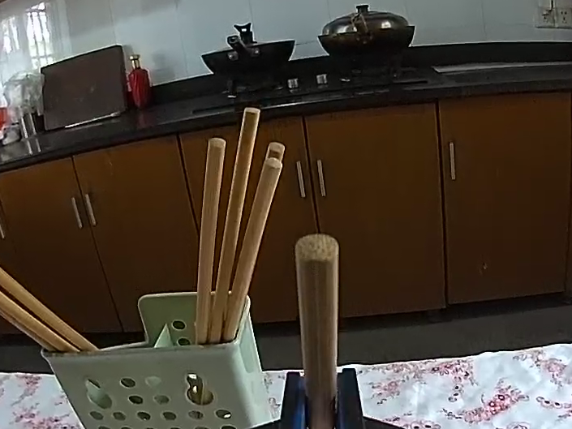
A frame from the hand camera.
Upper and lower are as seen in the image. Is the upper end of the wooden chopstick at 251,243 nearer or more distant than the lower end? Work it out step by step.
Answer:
Ends: upper 277,146; lower 227,341
Axis, lower to upper (right, down, forward): (0.24, -0.80, -0.55)
Result: Nearer
